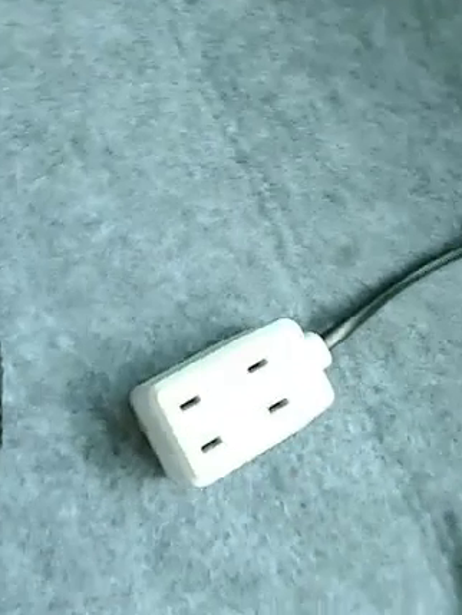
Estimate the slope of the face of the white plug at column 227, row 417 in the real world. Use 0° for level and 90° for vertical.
7 degrees

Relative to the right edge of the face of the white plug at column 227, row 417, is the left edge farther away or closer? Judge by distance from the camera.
closer

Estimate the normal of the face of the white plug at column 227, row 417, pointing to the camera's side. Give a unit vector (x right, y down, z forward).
[0.44, -0.25, -0.86]

